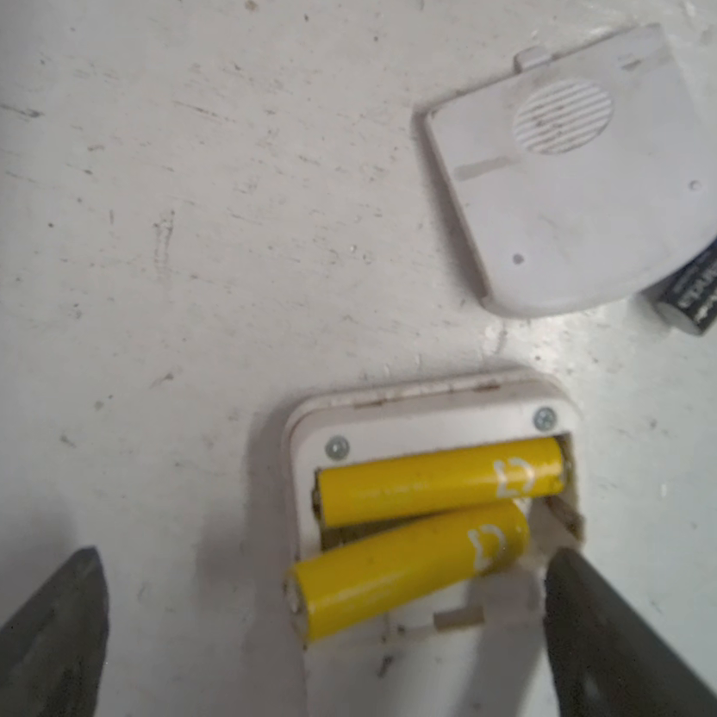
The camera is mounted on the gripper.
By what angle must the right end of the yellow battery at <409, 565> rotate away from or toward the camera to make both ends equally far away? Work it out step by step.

Ends: right <528, 521>; left <290, 608>
Axis, left to right (right, down, forward): [0.93, -0.24, 0.29]
Result: turn it toward the camera by 16 deg

